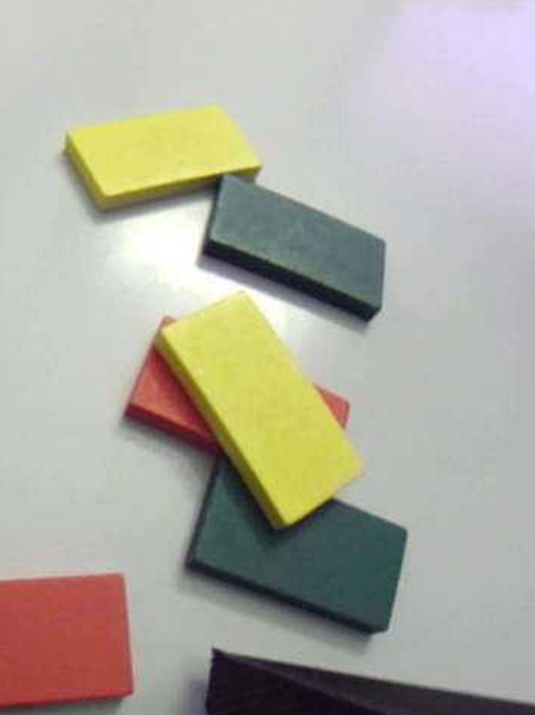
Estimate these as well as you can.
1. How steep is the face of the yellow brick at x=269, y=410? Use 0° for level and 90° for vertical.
2°
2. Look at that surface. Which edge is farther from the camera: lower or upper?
the upper edge
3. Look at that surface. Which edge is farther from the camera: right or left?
the right edge
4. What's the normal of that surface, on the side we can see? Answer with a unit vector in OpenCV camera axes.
x=0.40, y=-0.42, z=-0.81
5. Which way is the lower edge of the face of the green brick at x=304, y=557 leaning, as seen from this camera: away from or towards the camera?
towards the camera
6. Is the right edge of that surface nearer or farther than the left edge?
farther
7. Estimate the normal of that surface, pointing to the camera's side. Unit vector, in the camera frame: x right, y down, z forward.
x=0.39, y=-0.40, z=-0.83
